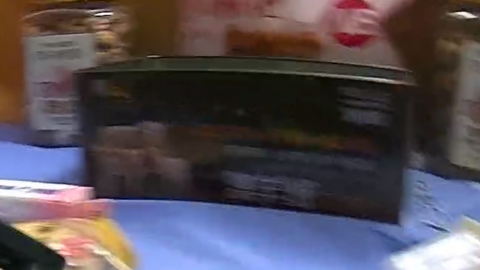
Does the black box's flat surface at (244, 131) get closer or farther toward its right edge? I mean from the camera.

Closer

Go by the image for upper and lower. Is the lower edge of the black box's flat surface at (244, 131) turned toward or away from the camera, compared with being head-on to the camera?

Away

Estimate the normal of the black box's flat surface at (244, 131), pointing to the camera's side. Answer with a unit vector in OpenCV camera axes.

x=-0.28, y=0.17, z=-0.94

